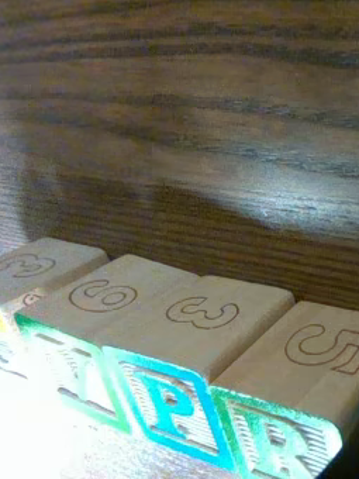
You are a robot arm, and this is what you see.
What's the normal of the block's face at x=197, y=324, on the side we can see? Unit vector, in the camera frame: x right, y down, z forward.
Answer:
x=-0.25, y=-0.87, z=-0.41
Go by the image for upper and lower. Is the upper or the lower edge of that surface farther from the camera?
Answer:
The upper edge
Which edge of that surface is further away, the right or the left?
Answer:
The left edge
